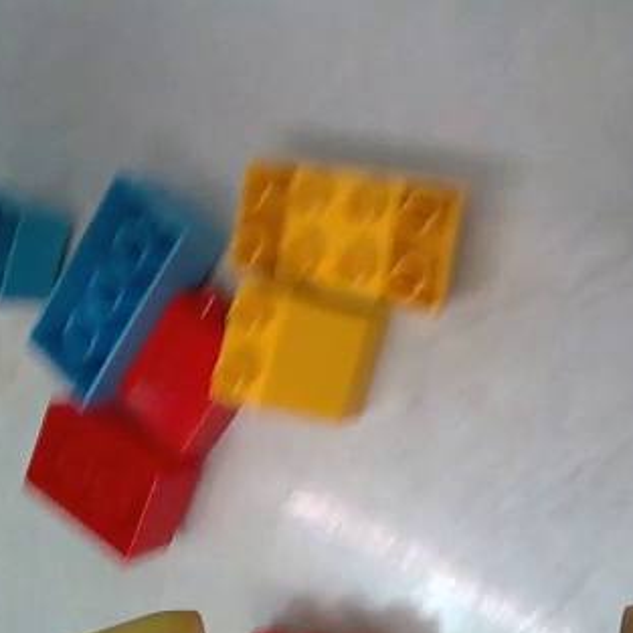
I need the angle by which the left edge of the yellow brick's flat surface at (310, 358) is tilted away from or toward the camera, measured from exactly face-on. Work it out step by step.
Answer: Normal (right, down, forward): (0.26, 0.21, -0.94)
Result: 15° toward.
